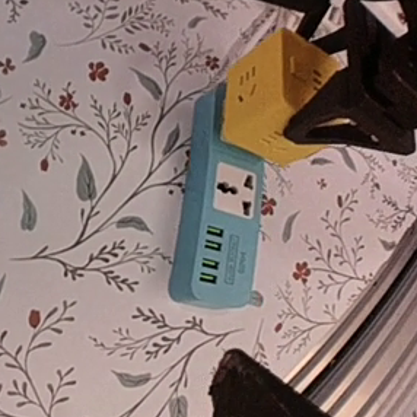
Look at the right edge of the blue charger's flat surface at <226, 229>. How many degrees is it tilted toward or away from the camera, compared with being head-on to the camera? 36° away
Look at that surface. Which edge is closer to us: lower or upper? lower
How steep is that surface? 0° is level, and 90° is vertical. 3°
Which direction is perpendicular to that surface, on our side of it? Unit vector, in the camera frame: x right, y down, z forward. [0.56, -0.15, -0.82]
